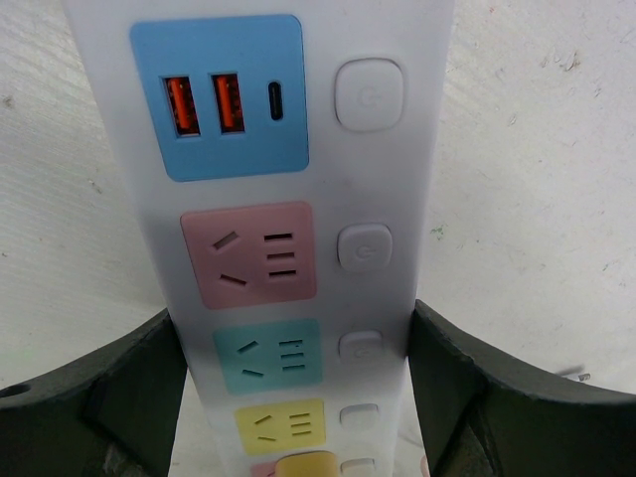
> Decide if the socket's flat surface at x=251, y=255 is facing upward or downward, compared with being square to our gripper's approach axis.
up
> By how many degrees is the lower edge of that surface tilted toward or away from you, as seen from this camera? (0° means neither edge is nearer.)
34° away
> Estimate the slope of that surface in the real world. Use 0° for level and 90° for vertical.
1°
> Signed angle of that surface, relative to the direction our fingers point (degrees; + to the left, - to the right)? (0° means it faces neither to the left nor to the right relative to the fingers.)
-6
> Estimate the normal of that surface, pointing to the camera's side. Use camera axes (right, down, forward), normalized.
(0.09, 0.52, -0.85)
